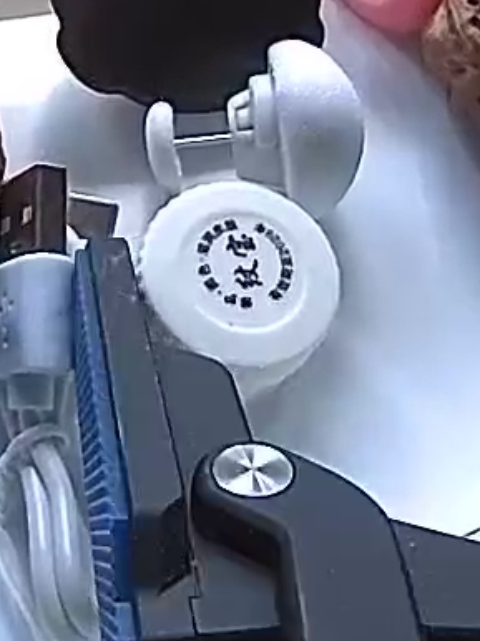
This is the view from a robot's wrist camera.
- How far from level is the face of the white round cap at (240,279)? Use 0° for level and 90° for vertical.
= 1 degree
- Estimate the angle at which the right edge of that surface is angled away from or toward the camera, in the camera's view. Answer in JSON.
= {"direction": "away", "degrees": 20}
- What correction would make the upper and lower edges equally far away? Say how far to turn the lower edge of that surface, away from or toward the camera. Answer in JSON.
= {"turn": "away", "degrees": 24}
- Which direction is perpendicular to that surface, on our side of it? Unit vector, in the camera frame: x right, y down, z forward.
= (0.31, -0.35, -0.88)
